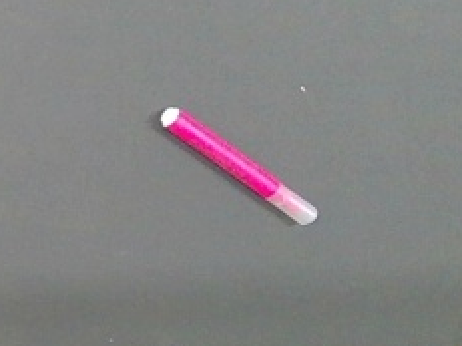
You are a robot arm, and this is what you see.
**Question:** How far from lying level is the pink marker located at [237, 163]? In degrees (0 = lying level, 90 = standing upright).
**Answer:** 1 degree

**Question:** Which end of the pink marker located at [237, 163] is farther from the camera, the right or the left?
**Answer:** Right

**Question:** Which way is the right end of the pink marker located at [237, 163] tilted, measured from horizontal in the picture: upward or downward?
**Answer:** Down

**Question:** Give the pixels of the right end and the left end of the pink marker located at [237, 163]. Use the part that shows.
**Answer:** [313, 220] and [165, 110]

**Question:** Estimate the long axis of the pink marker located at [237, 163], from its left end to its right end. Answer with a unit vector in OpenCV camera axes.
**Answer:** x=0.73, y=0.59, z=0.36

